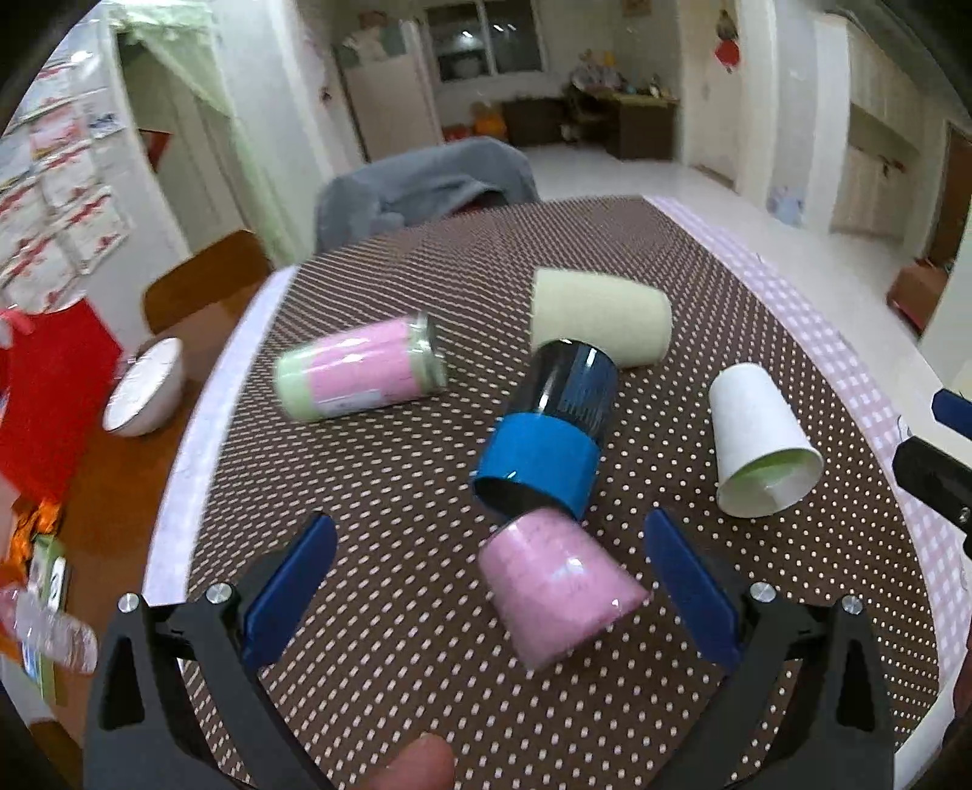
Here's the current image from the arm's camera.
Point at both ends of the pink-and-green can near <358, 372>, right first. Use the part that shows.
<442, 350> and <276, 396>
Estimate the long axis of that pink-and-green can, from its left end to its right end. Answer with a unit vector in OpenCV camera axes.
(0.97, -0.22, -0.03)
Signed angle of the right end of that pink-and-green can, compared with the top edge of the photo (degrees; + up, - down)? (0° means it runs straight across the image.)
15
